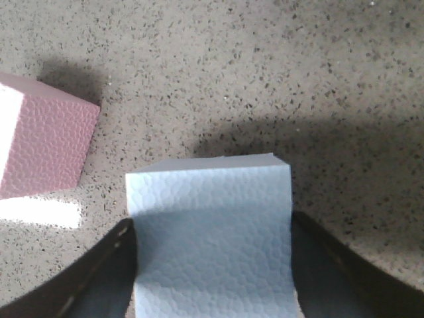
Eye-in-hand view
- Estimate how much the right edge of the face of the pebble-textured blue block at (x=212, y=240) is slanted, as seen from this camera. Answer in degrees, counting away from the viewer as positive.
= -2
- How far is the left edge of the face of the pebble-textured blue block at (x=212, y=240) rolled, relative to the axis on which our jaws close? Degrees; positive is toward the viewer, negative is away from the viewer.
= -1
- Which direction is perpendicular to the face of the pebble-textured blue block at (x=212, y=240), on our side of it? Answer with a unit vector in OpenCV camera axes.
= [-0.03, 0.07, -1.00]
